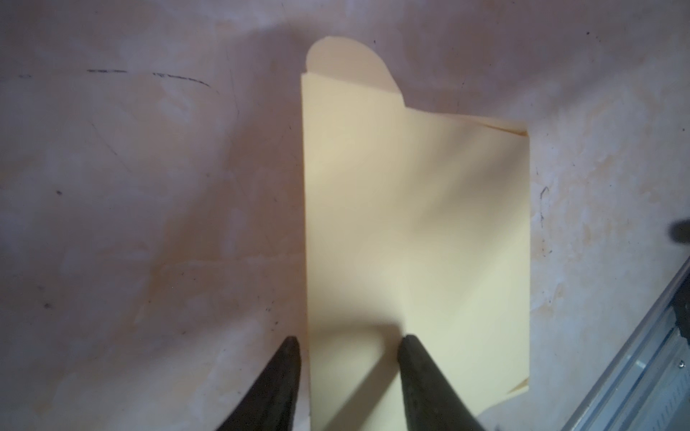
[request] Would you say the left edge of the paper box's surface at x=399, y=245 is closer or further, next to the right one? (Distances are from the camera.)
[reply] closer
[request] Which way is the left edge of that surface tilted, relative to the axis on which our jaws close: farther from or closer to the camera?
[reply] closer to the camera
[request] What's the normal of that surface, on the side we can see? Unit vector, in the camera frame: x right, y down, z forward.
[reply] [0.44, 0.03, -0.90]
